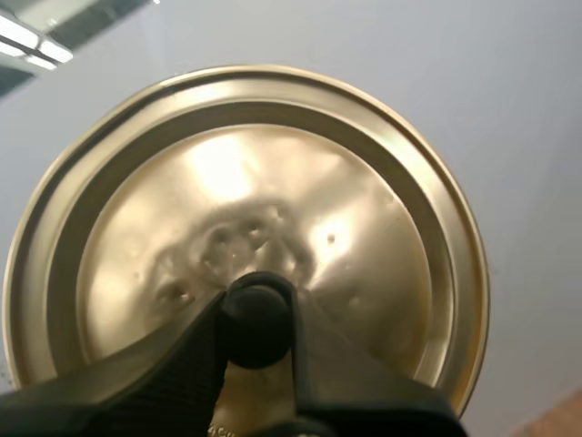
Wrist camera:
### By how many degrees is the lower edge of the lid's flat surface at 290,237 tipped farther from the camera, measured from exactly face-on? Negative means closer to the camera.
4

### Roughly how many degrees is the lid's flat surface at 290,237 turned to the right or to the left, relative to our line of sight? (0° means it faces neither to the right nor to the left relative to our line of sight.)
Right by 1°.

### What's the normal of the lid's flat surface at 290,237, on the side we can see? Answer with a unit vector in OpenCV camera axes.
[0.02, 0.02, -1.00]

